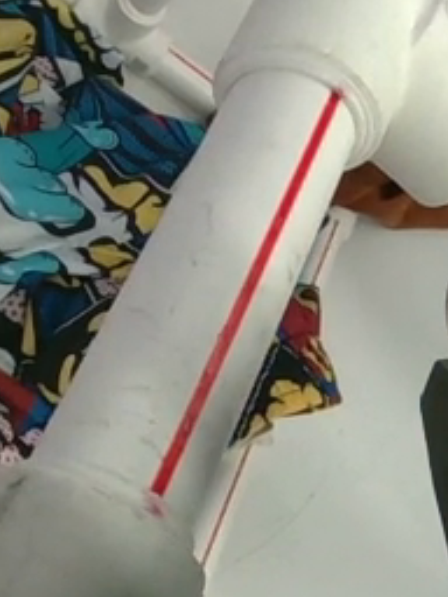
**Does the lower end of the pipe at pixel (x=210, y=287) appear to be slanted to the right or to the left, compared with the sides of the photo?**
To the left

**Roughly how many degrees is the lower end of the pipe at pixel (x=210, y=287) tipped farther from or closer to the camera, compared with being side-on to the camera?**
Closer to the camera by 37 deg

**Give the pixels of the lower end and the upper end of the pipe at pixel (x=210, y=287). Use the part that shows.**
(x=116, y=501) and (x=303, y=75)

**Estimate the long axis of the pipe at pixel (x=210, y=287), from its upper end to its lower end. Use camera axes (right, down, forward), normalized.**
[-0.32, 0.75, -0.57]

